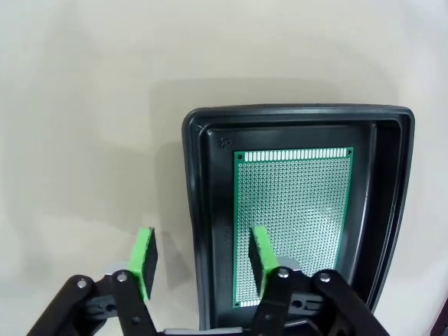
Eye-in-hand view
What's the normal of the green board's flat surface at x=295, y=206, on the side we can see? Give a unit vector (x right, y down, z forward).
(0.12, 0.28, -0.95)
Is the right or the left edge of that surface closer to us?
Left.
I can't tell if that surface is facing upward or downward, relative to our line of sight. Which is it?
Down.
